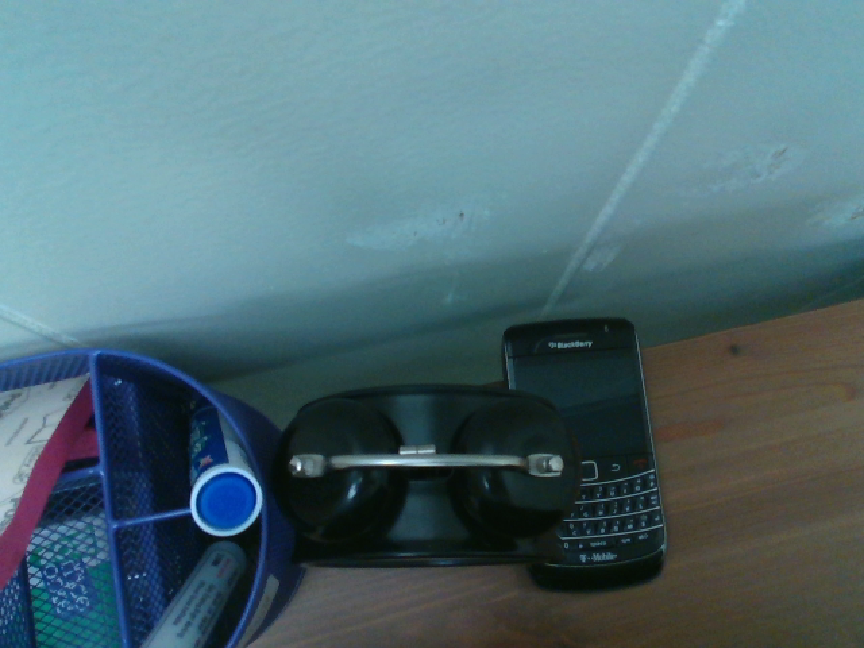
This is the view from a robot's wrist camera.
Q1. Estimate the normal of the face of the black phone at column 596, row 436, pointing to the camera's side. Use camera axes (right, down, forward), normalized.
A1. (0.00, -0.25, -0.97)

